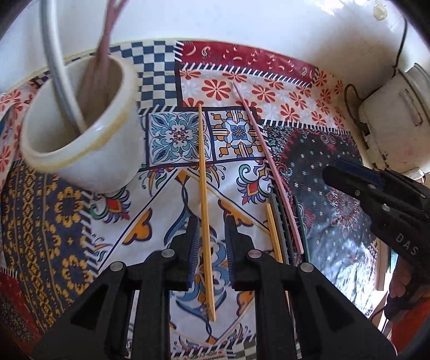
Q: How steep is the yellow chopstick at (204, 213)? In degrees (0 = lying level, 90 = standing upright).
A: 1°
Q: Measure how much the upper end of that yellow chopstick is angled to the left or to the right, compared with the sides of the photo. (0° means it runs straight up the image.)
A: To the left by 3°
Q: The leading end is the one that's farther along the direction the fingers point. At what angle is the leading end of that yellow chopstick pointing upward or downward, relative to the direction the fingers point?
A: Upward by 58°
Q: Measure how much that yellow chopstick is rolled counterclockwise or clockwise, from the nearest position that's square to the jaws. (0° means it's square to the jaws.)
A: Counterclockwise by 4°
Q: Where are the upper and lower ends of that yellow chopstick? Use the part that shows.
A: (200, 104) and (212, 321)
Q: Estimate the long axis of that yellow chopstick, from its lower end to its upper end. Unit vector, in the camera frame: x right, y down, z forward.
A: x=-0.06, y=-0.96, z=0.27
